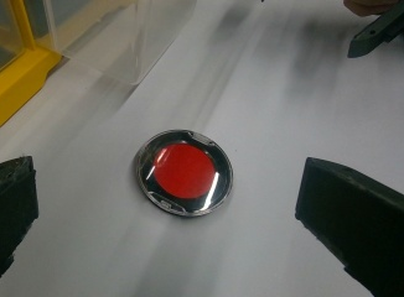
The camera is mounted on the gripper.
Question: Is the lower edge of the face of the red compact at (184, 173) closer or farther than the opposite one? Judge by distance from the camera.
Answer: Closer.

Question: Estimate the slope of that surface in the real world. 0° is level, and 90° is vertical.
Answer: 2°.

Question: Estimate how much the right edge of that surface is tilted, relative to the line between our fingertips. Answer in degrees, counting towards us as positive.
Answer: -4

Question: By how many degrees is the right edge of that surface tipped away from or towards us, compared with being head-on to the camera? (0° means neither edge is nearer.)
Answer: 14° away from us.

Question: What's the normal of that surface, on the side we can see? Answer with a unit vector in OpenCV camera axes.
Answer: (0.26, -0.53, -0.81)

